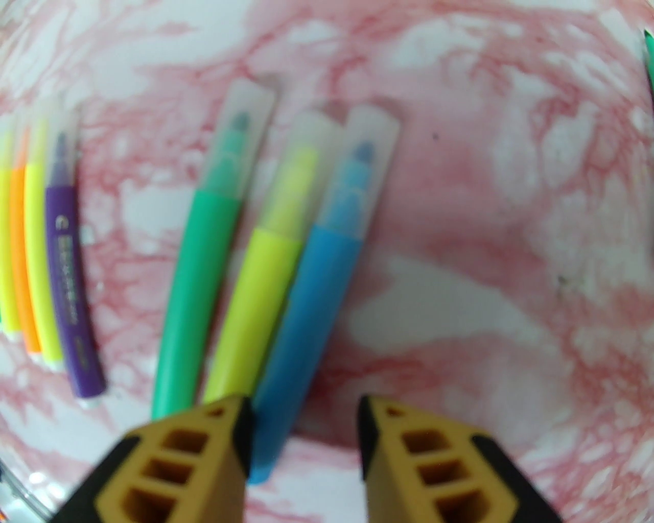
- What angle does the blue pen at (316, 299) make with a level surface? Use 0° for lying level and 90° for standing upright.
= 3 degrees
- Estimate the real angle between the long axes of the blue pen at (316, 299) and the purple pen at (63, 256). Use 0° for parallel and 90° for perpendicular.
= 28 degrees
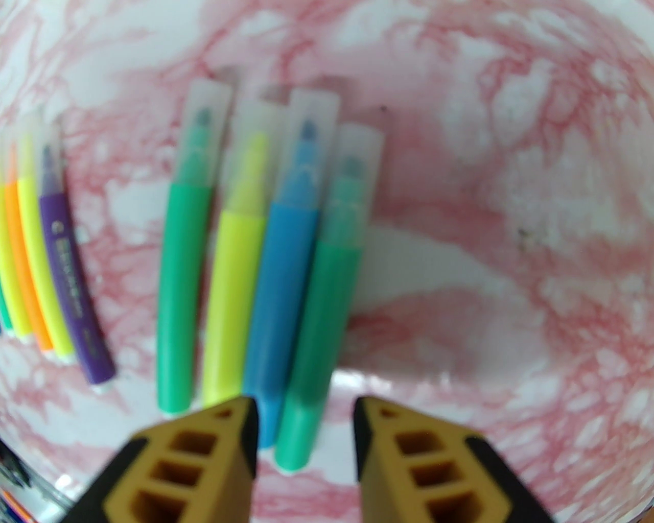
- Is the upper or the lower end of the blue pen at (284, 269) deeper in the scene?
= Lower
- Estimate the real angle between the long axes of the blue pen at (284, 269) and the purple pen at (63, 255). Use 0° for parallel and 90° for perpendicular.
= 24 degrees
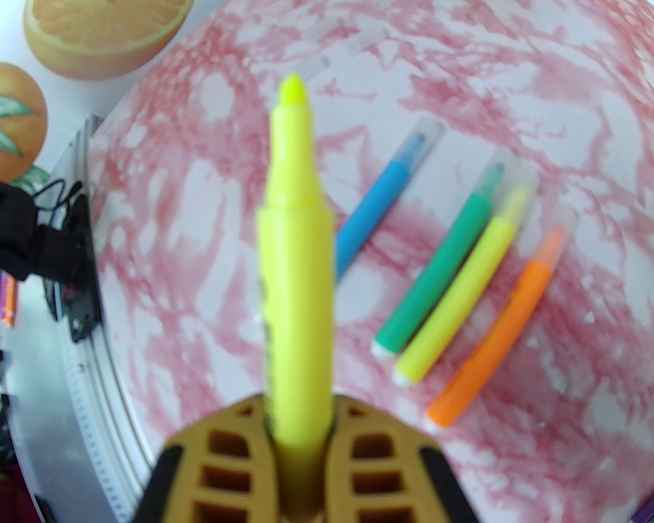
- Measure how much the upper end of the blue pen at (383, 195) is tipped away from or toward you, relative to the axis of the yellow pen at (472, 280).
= 1 degree away
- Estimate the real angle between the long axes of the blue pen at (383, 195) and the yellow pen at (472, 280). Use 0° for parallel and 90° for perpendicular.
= 1 degree
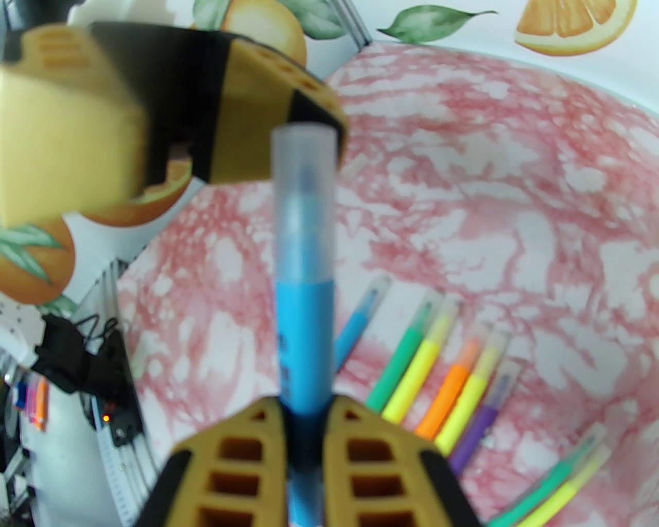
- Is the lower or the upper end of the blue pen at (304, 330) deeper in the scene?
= Lower
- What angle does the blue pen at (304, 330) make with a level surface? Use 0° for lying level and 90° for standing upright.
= 38 degrees
